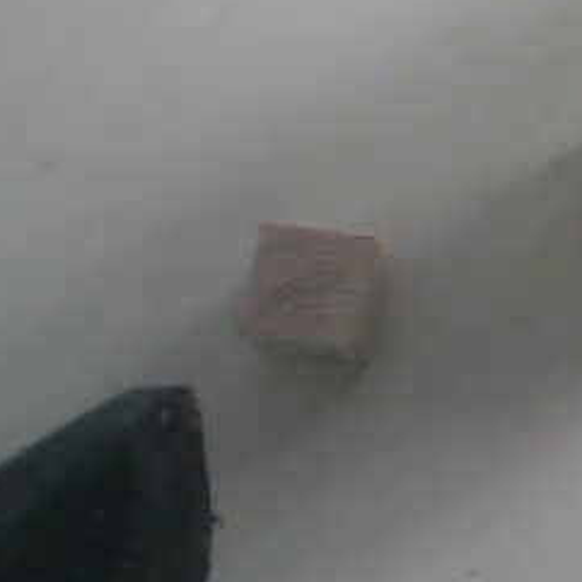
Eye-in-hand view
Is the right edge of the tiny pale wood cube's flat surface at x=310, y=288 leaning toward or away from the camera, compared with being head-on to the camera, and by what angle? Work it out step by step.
Normal (right, down, forward): x=-0.19, y=-0.22, z=-0.96
Result: 10 deg toward

